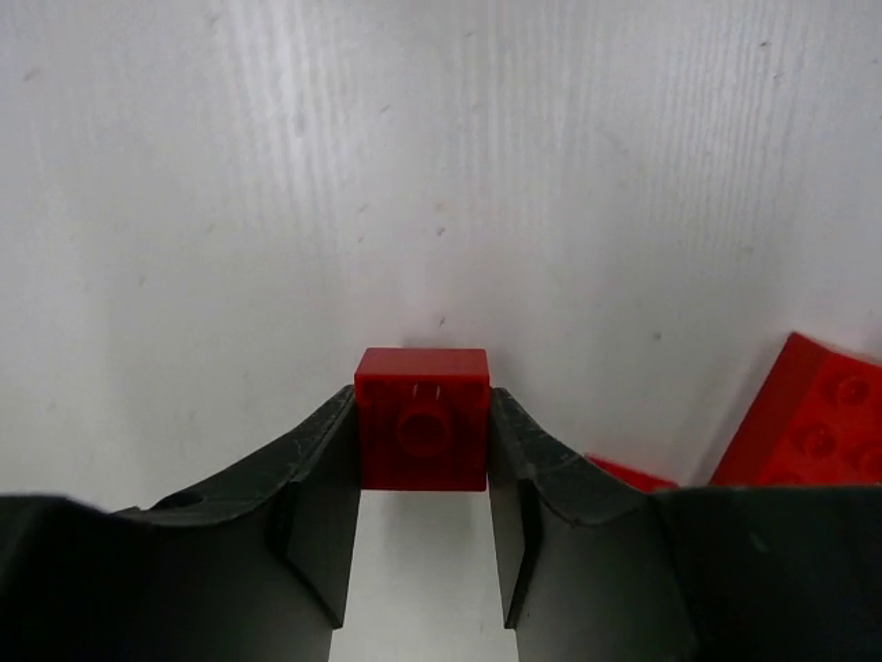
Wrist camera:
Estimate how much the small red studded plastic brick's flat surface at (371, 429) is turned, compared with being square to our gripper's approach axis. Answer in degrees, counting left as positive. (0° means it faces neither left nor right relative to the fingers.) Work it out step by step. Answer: Normal (right, down, forward): (-0.03, 0.25, -0.97)
Fingers: (0.00, -0.77, 0.64)
Result: 1
